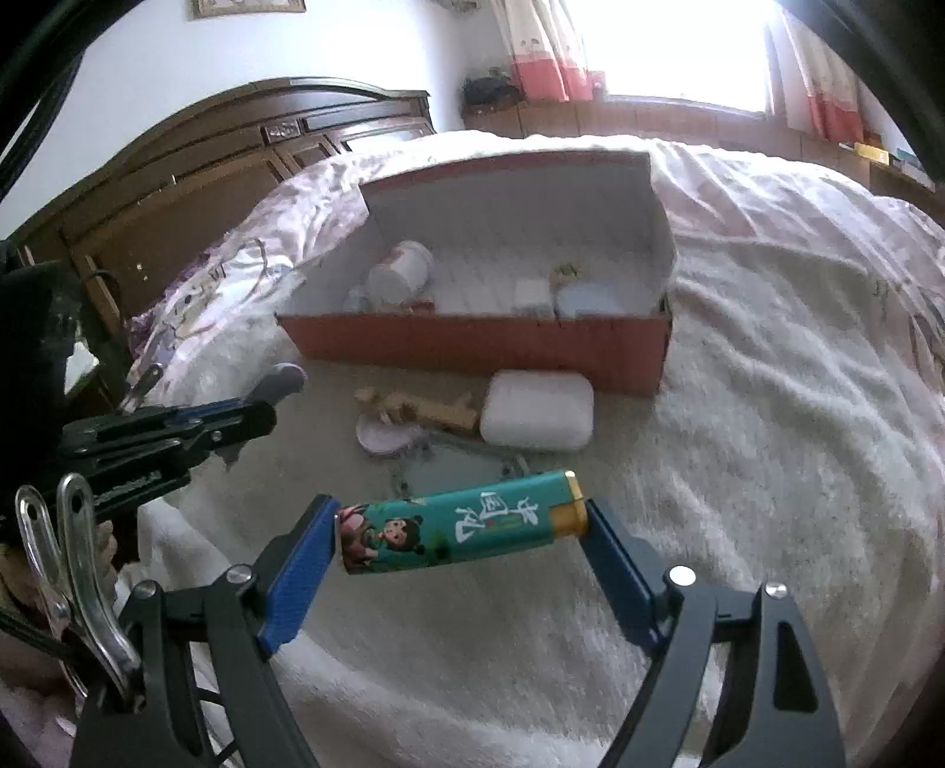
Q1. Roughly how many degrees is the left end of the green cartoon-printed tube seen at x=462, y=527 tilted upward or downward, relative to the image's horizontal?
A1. 10° down.

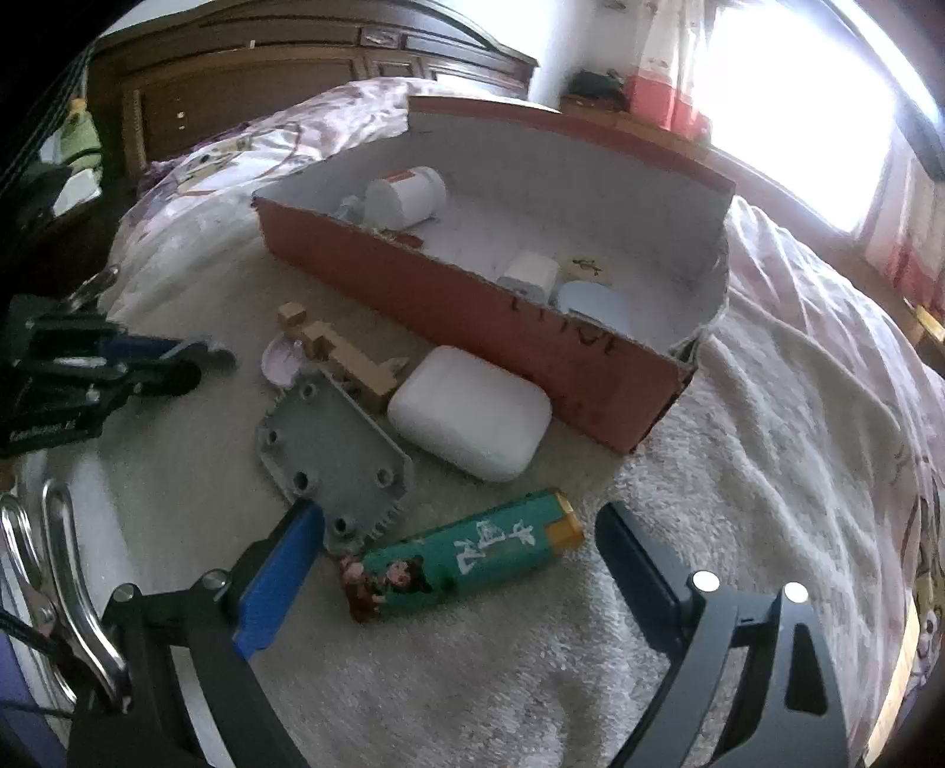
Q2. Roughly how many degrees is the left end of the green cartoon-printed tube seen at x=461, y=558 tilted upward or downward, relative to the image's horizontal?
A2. 20° down.

